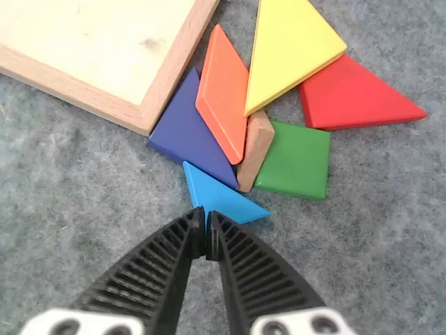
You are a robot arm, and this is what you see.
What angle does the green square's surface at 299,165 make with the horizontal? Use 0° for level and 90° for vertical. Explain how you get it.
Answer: Normal (right, down, forward): x=0.12, y=-0.21, z=-0.97
Up: x=0.13, y=-0.21, z=-0.97
Result: 1°.
